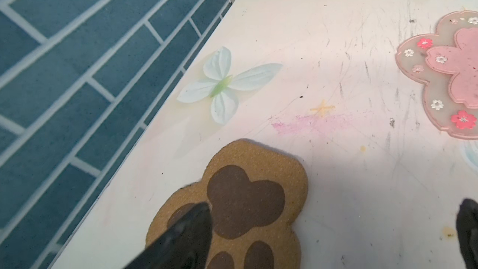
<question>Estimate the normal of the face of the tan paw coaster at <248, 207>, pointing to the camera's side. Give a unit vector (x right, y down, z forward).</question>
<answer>x=-0.43, y=-0.51, z=-0.74</answer>
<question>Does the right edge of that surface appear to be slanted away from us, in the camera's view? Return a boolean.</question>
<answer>false</answer>
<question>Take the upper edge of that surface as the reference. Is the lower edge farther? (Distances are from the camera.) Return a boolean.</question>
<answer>false</answer>
